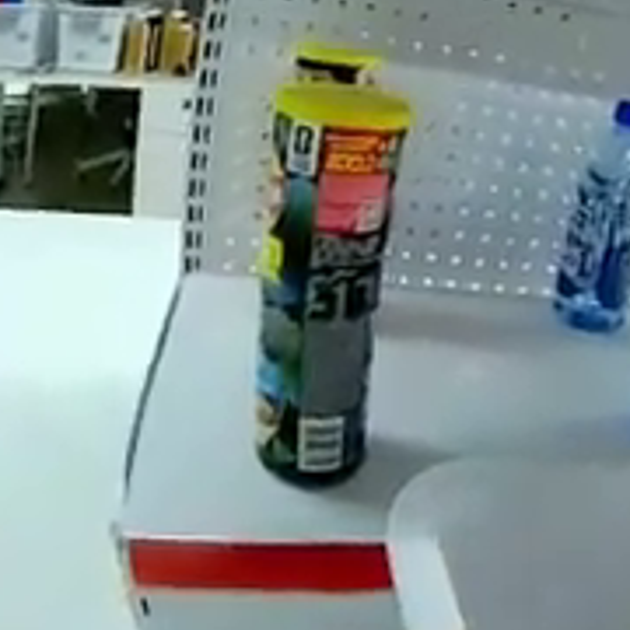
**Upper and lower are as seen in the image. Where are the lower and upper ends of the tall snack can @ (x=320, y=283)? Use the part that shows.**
(x=308, y=484) and (x=350, y=84)

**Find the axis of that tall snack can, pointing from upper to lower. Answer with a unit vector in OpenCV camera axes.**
(-0.08, 0.88, 0.46)

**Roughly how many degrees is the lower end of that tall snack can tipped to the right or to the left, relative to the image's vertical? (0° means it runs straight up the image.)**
6° to the left

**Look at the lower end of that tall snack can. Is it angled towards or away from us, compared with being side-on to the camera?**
away from us

